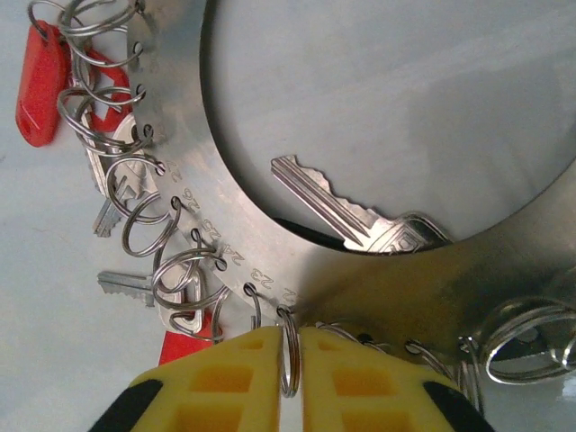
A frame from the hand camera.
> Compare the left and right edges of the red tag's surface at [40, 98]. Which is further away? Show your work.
Normal (right, down, forward): [-0.41, 0.35, -0.84]
Result: left
